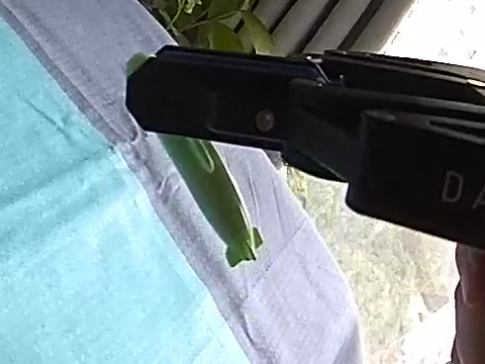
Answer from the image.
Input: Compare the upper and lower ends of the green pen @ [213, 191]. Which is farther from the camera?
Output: lower
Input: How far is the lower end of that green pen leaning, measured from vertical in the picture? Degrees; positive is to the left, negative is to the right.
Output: -31
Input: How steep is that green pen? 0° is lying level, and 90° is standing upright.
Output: 18°
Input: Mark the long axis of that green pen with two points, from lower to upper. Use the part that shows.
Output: [252, 260] and [170, 124]
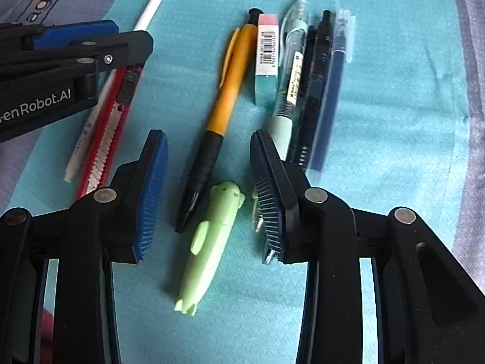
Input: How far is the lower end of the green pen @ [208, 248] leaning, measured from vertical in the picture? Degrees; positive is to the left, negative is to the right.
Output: 21
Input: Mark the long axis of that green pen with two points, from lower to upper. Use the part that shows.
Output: [182, 313] and [231, 182]
